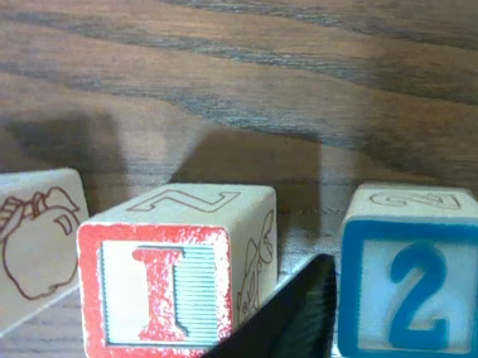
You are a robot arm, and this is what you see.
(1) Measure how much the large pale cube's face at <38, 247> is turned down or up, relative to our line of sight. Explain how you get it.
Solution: Normal (right, down, forward): [0.91, -0.08, -0.41]
Result: 1° up.
